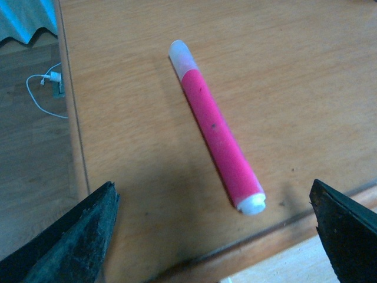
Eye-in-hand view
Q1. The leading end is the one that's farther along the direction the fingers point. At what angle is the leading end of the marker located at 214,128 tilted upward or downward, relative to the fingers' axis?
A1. 25 degrees up

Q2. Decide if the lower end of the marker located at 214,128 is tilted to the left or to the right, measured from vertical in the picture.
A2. right

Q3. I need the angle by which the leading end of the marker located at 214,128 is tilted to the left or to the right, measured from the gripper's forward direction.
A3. 20 degrees left

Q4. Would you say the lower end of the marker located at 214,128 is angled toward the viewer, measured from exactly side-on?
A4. yep

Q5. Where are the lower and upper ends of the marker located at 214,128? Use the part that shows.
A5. 255,214 and 173,42

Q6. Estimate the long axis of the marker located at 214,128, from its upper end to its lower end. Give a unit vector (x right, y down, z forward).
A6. x=0.30, y=0.78, z=-0.55

